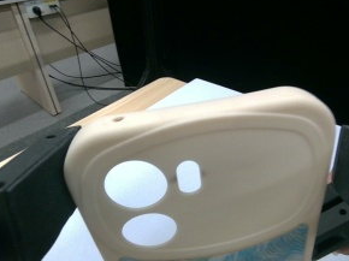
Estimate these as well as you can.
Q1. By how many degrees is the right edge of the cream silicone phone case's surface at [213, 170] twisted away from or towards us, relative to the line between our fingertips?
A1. 6° away from us

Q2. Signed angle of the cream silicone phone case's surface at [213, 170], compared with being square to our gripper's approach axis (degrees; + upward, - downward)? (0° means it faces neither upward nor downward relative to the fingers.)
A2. -4

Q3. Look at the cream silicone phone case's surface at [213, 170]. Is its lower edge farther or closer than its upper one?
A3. Farther

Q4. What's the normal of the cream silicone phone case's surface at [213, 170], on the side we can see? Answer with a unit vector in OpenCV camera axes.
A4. x=0.05, y=0.43, z=-0.90

